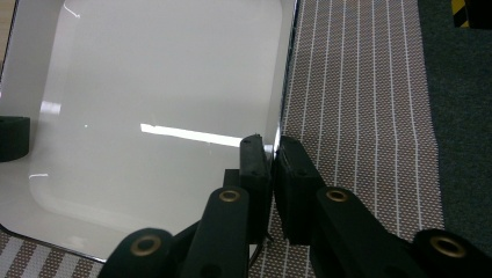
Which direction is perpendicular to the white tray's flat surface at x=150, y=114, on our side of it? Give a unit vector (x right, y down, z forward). (-0.11, -0.17, -0.98)
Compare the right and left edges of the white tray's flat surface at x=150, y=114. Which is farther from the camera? Left.
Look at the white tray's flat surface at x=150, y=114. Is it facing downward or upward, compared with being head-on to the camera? Up.
